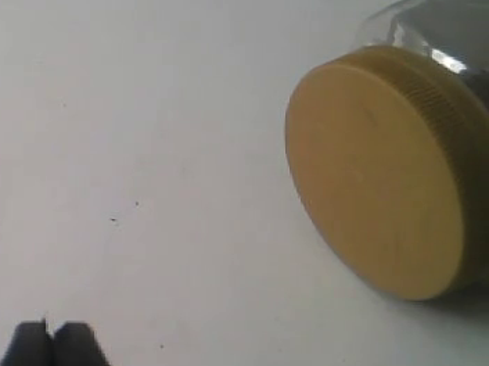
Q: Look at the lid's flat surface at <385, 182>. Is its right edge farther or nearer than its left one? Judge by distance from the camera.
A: Nearer
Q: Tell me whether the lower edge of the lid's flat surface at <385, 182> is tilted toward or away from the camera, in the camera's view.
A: Away
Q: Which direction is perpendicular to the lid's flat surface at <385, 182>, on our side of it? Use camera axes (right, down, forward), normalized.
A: (-0.82, 0.30, -0.49)
